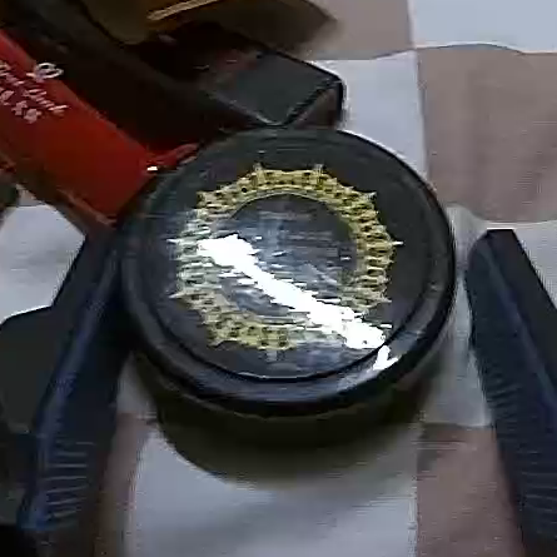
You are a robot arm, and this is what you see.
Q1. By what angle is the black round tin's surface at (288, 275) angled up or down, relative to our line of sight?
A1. up by 26°

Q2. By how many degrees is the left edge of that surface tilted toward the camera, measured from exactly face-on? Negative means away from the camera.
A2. -3

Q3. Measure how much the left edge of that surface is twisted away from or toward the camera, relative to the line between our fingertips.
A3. away by 2°

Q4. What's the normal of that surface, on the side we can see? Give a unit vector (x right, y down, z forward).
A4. x=-0.06, y=-0.44, z=-0.90

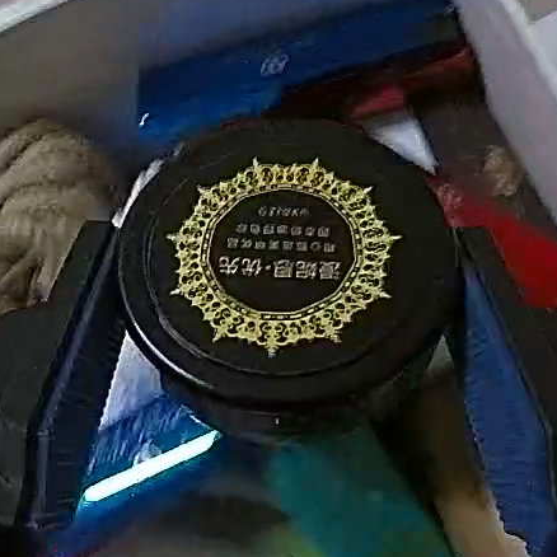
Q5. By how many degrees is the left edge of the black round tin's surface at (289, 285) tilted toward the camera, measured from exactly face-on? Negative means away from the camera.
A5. 4

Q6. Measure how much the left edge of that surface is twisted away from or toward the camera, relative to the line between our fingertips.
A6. toward by 3°

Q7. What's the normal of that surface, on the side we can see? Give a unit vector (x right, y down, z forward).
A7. x=0.05, y=-0.39, z=-0.92

